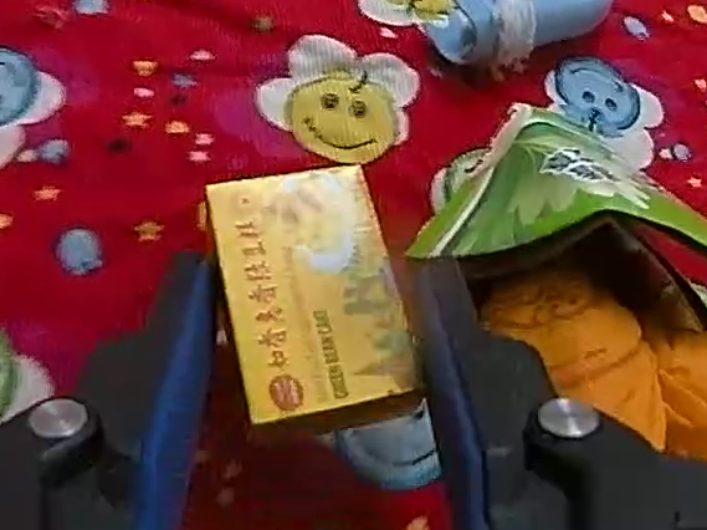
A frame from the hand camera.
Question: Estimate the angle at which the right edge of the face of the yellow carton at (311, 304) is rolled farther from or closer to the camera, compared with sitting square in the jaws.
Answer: farther from the camera by 5°

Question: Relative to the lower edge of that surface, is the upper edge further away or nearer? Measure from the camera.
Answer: further away

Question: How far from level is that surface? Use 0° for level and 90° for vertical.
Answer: 4°

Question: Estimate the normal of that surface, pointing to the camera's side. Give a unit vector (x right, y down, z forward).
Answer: (0.13, -0.40, -0.91)

